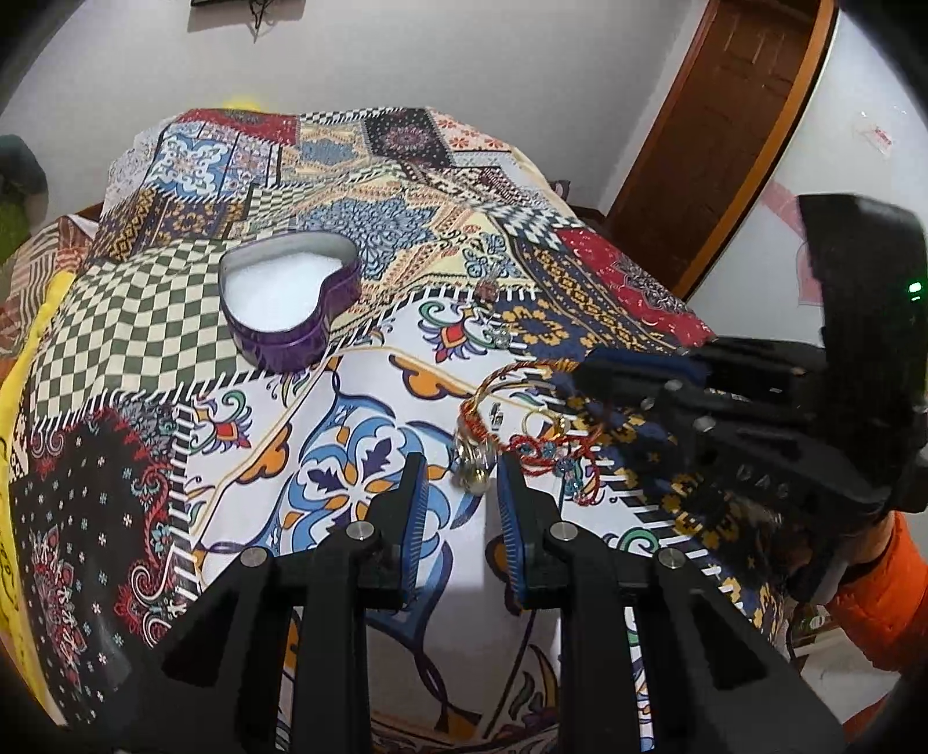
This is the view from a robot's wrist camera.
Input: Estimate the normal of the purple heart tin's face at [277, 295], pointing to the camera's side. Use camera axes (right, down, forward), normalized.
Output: x=0.18, y=-0.60, z=-0.78
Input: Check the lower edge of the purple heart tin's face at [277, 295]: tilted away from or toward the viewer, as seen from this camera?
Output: Toward.
